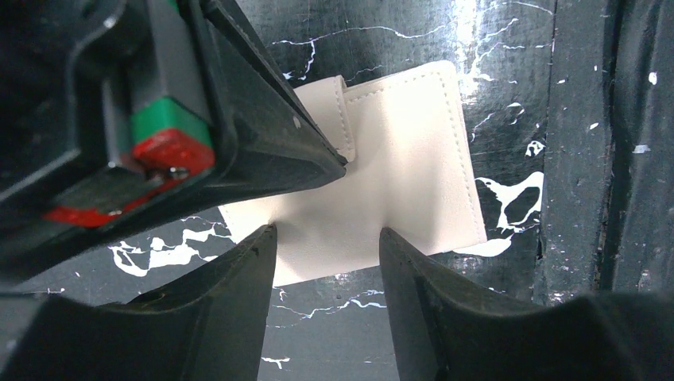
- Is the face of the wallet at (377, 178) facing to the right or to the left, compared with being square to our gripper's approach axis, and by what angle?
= 7 deg left
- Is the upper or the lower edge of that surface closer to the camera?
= upper
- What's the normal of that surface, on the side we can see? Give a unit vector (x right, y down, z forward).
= (-0.09, 0.36, -0.93)
